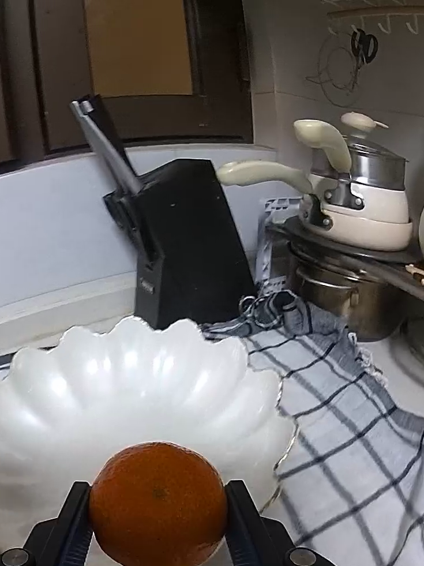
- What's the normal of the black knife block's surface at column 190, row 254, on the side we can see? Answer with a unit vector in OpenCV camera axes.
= x=0.49, y=0.32, z=-0.81
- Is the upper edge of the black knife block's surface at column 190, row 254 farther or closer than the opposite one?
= closer
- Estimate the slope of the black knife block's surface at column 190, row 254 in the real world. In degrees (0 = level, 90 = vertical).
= 89°
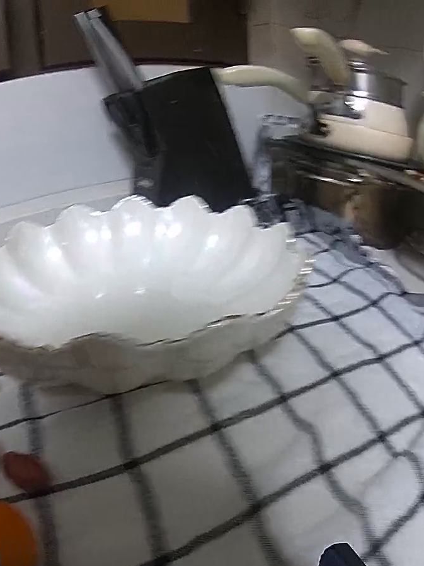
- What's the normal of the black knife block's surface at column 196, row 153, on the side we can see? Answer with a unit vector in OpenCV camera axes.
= x=0.52, y=0.39, z=-0.76
